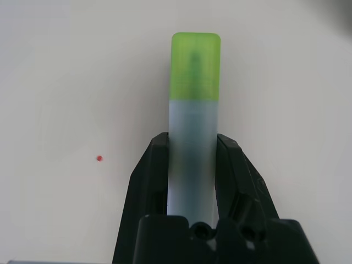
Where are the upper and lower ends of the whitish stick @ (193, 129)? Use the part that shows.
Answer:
(198, 32) and (188, 225)
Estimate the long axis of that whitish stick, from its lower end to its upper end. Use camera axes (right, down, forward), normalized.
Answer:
x=0.04, y=-1.00, z=-0.07
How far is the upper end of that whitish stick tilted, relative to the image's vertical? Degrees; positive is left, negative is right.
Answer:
-3
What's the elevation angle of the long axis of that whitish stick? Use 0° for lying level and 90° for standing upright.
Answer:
8 degrees
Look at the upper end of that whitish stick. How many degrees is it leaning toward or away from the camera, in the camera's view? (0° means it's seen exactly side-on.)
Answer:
toward by 4 degrees
